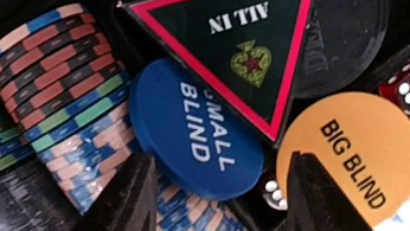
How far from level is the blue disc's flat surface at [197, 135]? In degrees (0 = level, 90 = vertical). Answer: 47°
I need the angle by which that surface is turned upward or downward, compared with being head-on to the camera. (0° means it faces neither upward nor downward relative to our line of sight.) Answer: upward by 17°
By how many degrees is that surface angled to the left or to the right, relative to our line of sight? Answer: to the right by 31°
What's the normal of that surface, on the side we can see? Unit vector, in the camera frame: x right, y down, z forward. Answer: x=0.51, y=-0.30, z=-0.81
